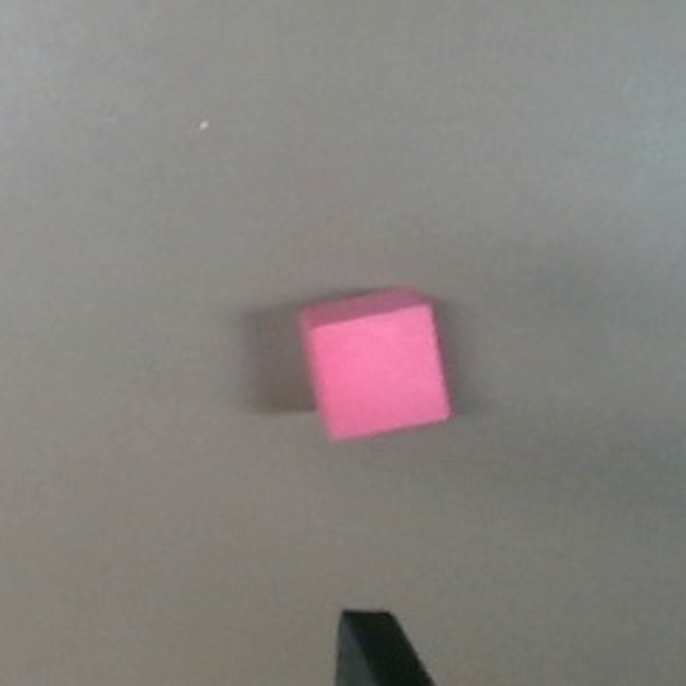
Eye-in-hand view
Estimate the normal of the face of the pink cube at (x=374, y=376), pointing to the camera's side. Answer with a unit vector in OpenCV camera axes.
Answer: x=0.09, y=0.17, z=-0.98
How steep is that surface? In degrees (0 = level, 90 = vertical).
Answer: 3 degrees
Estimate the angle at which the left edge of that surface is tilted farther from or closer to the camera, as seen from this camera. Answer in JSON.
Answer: {"direction": "closer", "degrees": 7}
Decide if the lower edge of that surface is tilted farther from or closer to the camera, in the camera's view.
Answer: Farther
